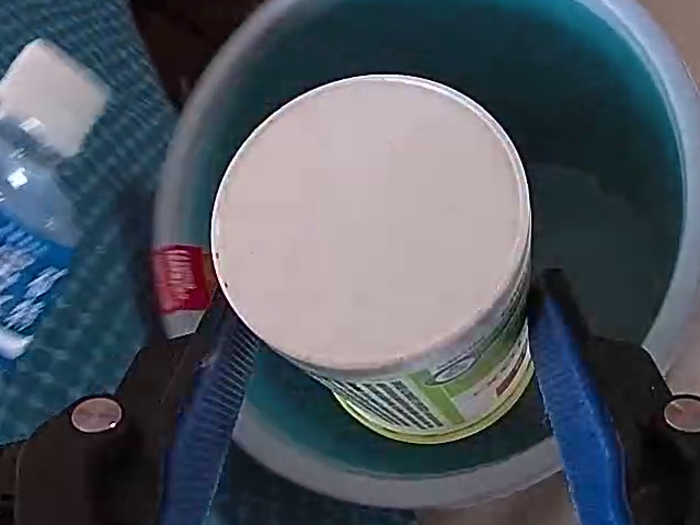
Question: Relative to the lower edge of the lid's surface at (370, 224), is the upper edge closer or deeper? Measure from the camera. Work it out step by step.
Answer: Normal (right, down, forward): (-0.25, -0.27, -0.93)
Result: Deeper.

